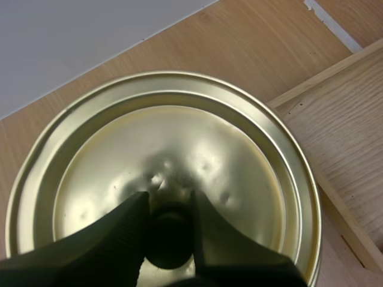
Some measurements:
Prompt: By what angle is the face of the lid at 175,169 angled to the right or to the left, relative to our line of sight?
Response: 5° to the left

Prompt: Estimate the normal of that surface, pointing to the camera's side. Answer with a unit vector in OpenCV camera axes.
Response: x=-0.01, y=-0.13, z=-0.99

